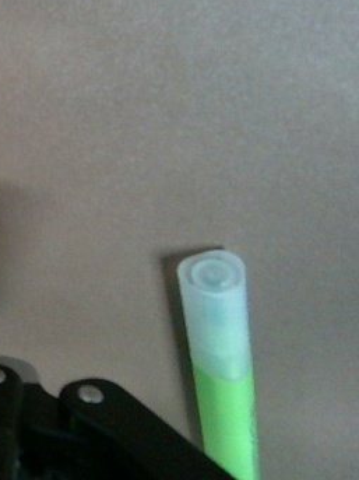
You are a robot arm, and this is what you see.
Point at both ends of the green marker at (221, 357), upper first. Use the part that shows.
(210, 251) and (235, 478)
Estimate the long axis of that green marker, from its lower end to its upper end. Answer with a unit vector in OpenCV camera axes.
x=-0.07, y=-0.75, z=-0.65
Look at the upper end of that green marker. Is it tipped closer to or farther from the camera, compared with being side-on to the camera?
closer
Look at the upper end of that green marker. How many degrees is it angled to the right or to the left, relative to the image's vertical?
6° left
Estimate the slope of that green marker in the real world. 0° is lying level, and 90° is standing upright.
2°
